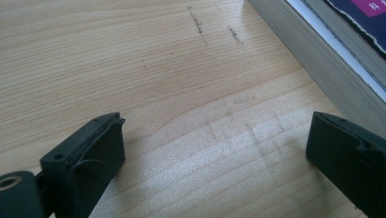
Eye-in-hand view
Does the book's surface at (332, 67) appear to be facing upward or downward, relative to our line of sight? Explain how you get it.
Normal (right, down, forward): (-0.93, 0.32, -0.19)
Result: downward
